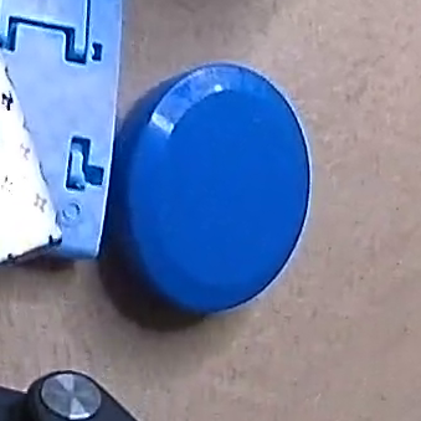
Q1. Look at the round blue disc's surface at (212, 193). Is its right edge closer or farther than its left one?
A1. Farther.

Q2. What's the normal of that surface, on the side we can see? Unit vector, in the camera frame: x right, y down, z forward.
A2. [0.55, 0.01, -0.83]

